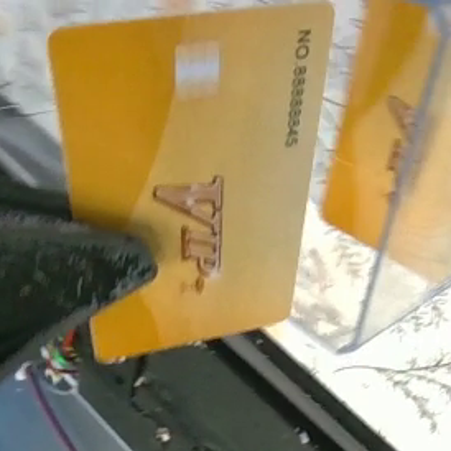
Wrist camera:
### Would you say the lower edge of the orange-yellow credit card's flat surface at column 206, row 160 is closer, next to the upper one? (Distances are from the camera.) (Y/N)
N

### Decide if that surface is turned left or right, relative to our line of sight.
Right

